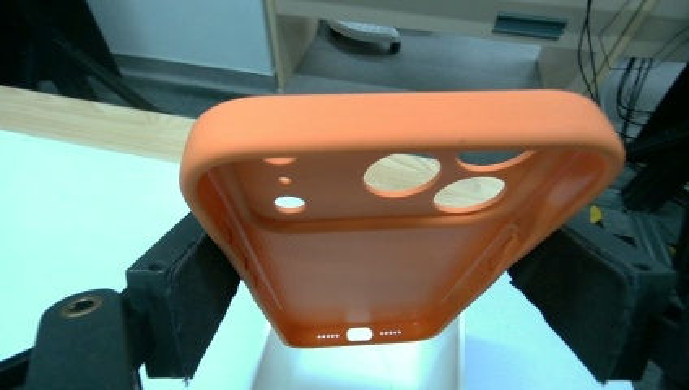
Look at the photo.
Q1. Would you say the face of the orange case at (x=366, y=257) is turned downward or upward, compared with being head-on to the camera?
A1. Downward

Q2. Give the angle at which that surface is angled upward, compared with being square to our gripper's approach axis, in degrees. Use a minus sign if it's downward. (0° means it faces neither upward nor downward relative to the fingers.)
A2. -37

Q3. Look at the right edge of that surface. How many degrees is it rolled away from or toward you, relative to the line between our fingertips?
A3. Away from me by 3 degrees

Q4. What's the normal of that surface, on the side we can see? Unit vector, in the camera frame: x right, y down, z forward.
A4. (0.05, 0.81, -0.58)

